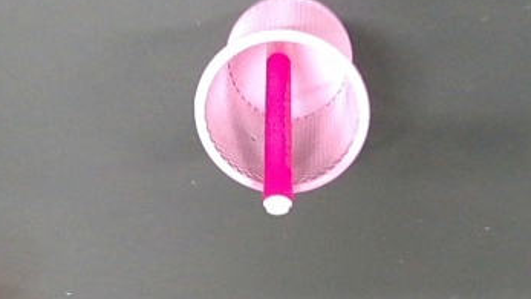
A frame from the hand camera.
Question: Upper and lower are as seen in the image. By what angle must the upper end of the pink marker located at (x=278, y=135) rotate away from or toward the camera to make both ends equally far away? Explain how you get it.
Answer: Ends: upper (x=277, y=52); lower (x=279, y=215)
Axis, lower to upper (right, down, forward): x=0.00, y=-0.83, z=0.56
Result: turn it 36 degrees toward the camera

